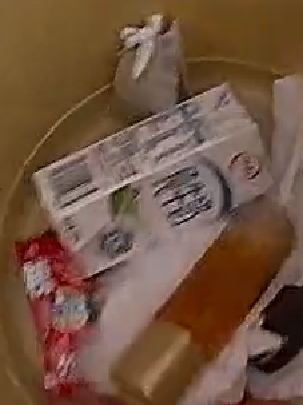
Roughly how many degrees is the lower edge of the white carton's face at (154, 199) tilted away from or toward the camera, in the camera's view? 12 deg away.
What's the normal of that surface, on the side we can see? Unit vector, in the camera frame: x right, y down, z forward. [0.14, 0.21, -0.97]
